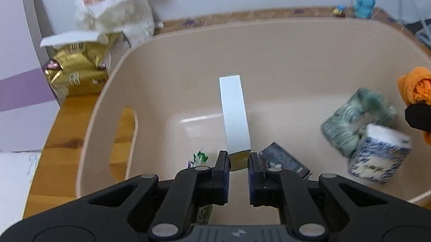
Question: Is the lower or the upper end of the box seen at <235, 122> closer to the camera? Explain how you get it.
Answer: Ends: upper <228, 75>; lower <243, 169>
Axis, lower to upper (right, down, forward): x=-0.09, y=-0.85, z=0.53
Result: Lower

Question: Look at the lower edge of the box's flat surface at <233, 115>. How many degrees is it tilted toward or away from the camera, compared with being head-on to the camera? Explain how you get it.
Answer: Normal (right, down, forward): x=-0.23, y=-0.51, z=-0.83
Result: Toward by 32°

